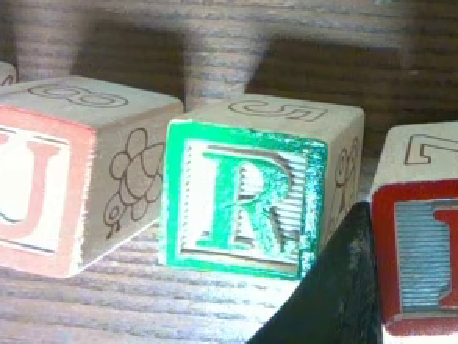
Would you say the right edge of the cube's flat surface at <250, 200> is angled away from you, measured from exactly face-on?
no
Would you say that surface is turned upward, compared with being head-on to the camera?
no
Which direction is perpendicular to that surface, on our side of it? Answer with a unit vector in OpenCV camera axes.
(-0.42, 0.27, -0.86)
